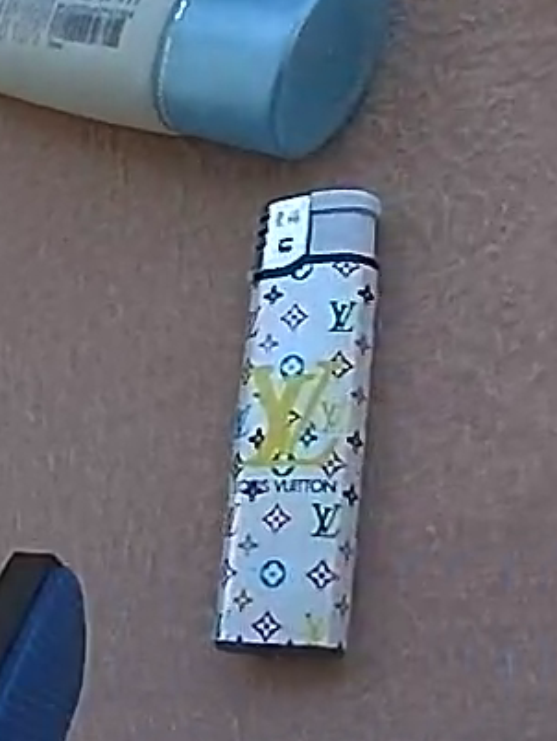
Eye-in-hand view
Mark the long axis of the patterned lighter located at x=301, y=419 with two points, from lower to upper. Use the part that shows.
x=279, y=651 and x=324, y=186
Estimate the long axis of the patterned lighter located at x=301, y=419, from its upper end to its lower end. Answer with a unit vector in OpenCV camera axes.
[-0.10, 0.94, -0.31]
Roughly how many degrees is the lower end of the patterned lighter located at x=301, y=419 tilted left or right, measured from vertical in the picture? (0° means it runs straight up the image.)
6 degrees left
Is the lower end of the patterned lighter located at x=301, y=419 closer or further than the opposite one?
closer
